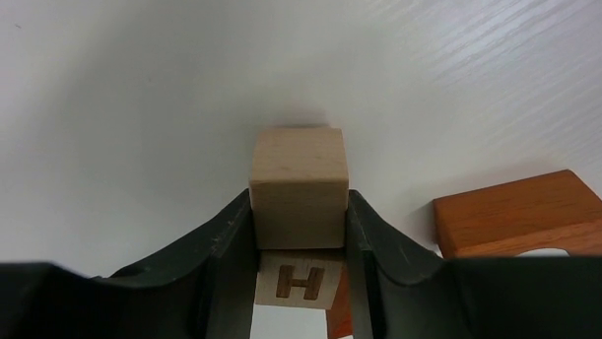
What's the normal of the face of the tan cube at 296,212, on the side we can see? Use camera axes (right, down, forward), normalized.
x=-0.04, y=0.53, z=-0.84
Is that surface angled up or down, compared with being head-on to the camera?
Down
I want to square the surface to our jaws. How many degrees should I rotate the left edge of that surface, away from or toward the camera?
0°
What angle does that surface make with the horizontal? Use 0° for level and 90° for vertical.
3°
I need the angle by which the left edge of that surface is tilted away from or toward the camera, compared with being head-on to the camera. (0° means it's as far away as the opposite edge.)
4° away from the camera
